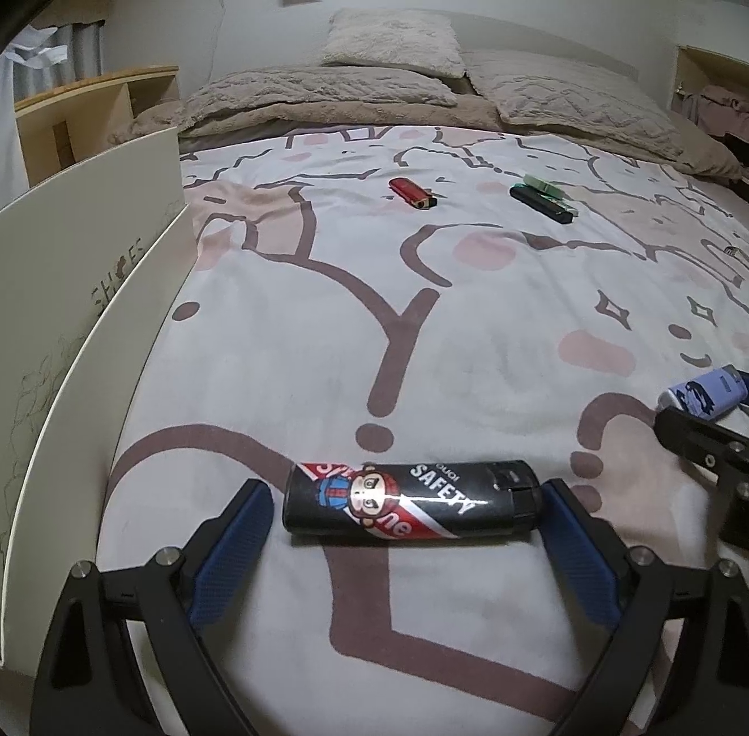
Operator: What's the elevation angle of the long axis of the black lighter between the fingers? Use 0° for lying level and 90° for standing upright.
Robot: 0°.
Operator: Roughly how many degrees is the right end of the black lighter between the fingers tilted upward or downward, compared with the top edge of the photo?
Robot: 1° upward.
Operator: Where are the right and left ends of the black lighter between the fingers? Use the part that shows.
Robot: column 541, row 495 and column 283, row 499
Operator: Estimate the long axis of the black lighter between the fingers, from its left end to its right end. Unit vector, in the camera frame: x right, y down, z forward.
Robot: x=1.00, y=-0.01, z=-0.08
